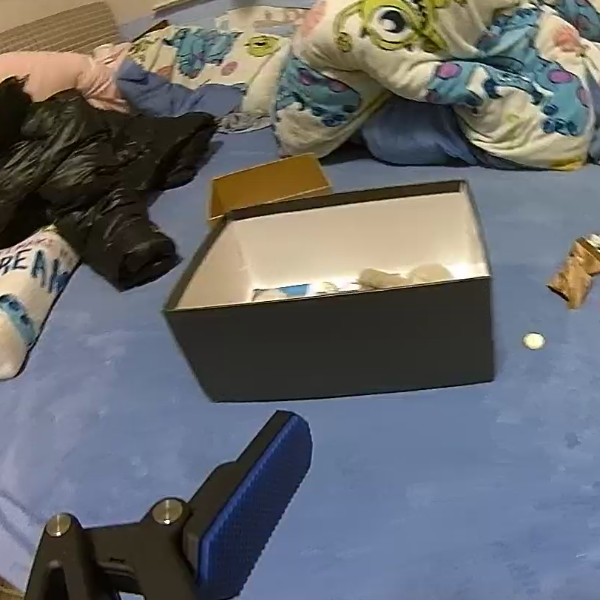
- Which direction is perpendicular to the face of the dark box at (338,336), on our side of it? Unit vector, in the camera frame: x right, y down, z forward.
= (-0.19, 0.61, -0.77)
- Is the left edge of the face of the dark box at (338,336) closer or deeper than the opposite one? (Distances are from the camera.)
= deeper
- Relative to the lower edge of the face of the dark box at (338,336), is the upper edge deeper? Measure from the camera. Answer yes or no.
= no
